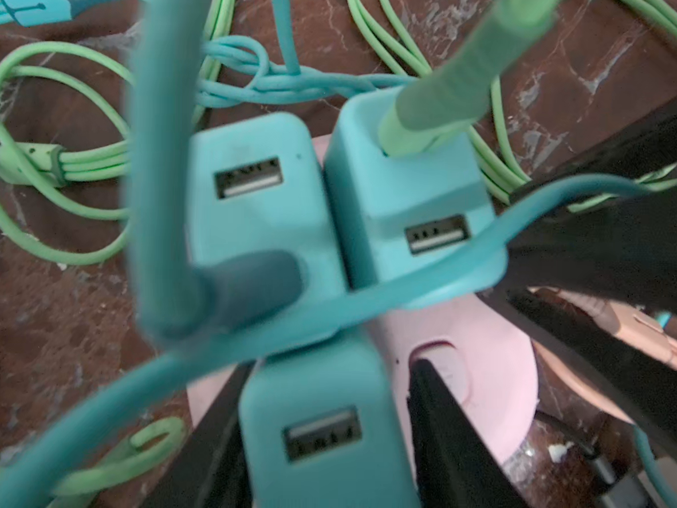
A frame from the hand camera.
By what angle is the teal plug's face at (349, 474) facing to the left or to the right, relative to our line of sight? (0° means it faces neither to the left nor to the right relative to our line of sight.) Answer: 4° right
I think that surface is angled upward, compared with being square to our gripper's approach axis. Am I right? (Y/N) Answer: Y
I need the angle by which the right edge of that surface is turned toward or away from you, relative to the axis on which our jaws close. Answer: 2° away
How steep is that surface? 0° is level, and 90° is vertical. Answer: 2°
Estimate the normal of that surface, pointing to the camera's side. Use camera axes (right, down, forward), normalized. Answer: [0.05, 0.00, -1.00]
